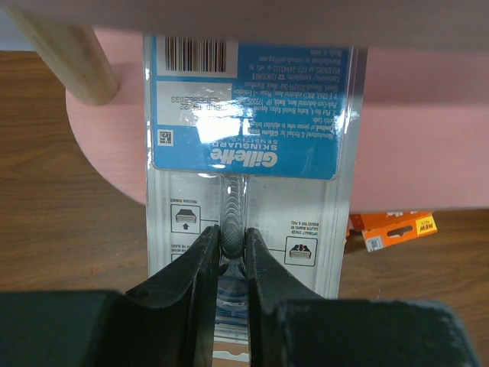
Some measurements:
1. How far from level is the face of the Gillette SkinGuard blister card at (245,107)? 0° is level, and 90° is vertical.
30°
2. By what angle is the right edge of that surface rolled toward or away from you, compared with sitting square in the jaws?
6° toward
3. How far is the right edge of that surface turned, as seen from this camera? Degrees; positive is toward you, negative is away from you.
6
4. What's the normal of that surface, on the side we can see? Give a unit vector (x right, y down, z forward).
x=-0.11, y=0.22, z=-0.97
